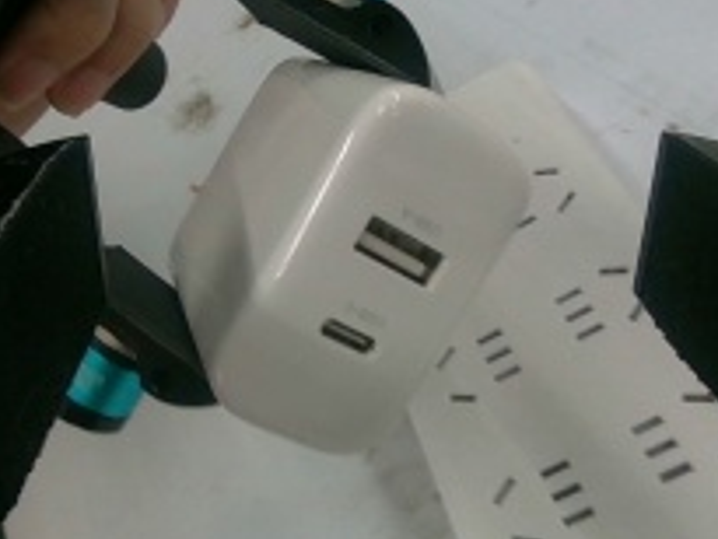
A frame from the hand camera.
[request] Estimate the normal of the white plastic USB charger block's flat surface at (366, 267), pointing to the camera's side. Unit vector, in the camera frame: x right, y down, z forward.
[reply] (0.21, 0.27, -0.94)
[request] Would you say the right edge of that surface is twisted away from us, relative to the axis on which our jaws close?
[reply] yes
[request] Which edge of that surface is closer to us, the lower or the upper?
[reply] upper
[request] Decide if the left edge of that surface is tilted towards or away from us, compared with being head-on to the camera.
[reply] towards
